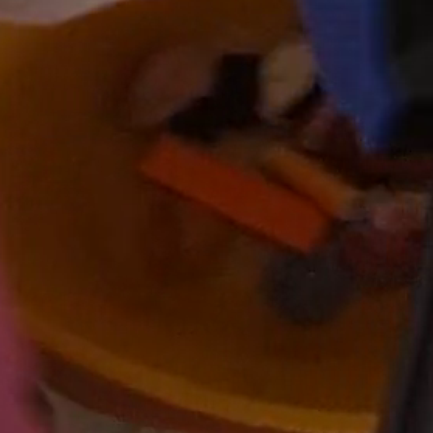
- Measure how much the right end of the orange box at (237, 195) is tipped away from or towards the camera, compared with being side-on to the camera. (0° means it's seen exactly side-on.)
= towards the camera by 2°
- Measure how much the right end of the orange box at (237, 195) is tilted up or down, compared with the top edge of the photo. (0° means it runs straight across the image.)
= down by 26°
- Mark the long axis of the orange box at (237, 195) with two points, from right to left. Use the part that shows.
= (326, 237) and (148, 149)
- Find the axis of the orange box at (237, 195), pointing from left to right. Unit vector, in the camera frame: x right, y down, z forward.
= [0.86, 0.50, -0.05]
